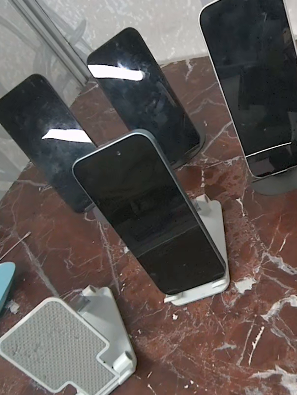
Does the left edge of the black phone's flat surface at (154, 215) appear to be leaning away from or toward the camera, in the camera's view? away from the camera
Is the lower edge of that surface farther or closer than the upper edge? farther
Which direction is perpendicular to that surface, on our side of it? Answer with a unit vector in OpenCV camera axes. (-0.20, 0.50, -0.84)
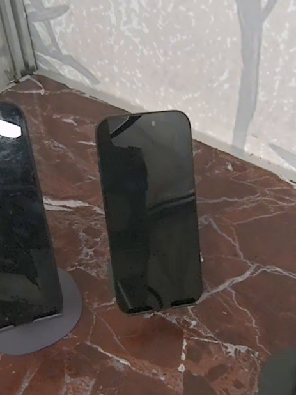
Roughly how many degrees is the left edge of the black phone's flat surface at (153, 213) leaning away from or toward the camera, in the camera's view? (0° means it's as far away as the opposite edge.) 7 degrees toward the camera
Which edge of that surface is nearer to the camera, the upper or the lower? the upper edge
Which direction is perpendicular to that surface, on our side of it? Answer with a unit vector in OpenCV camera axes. (0.10, 0.19, -0.98)
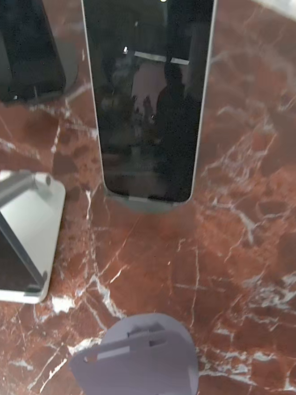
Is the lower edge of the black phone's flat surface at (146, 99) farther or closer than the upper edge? farther
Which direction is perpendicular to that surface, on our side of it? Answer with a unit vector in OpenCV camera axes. (-0.18, 0.58, -0.79)
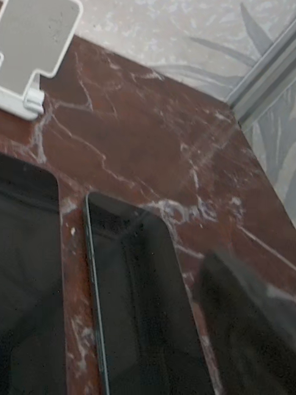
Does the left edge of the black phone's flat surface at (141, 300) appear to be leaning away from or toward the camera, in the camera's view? toward the camera
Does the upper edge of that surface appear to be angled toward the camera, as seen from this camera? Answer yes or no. no
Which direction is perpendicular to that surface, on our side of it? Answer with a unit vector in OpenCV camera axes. (0.57, -0.58, -0.58)
